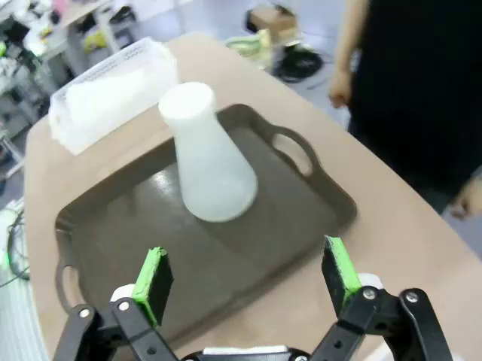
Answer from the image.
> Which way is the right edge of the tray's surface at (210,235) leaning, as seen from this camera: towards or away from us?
Towards us.
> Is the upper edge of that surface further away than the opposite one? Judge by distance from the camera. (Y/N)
Y
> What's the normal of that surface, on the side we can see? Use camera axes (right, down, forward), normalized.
[-0.16, -0.54, -0.83]
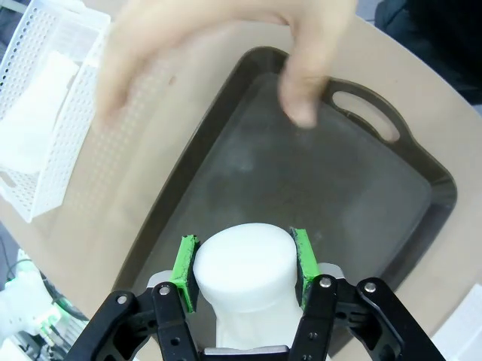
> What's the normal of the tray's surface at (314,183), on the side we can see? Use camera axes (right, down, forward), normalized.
[-0.17, 0.11, -0.98]
